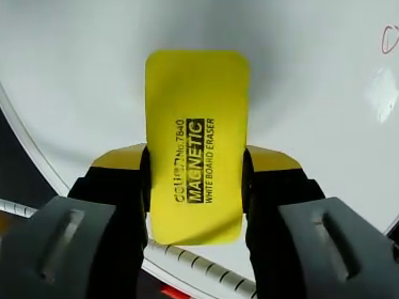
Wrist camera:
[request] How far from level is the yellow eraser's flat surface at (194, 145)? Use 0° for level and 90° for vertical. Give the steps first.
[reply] Normal (right, down, forward): x=0.05, y=0.27, z=-0.96
Up: x=0.05, y=0.34, z=-0.94
Result: 4 degrees
